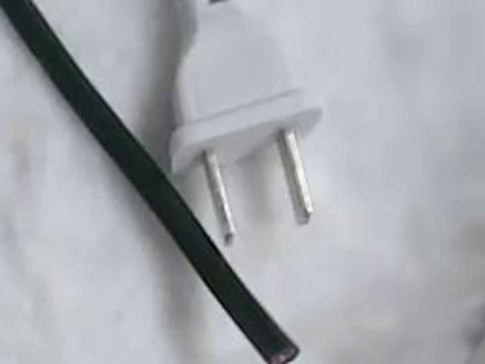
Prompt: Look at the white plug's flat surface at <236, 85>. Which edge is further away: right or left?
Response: The right edge

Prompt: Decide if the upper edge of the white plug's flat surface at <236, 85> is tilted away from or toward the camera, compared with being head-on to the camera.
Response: Away from the camera

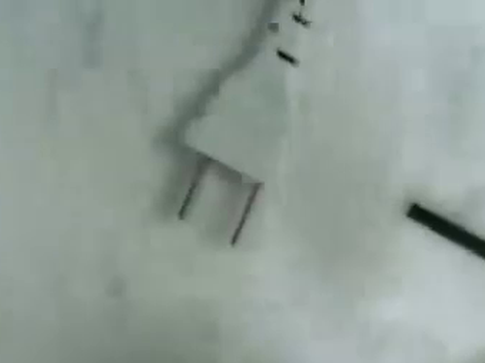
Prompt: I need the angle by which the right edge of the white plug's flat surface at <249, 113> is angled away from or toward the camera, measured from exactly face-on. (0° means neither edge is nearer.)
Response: 8° toward the camera

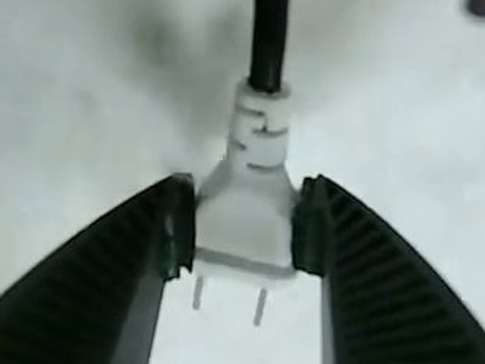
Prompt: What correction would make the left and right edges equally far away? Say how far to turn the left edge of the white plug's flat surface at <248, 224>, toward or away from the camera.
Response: Turn it 9° toward the camera

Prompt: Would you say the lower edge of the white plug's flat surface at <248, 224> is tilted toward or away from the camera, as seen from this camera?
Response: Away from the camera

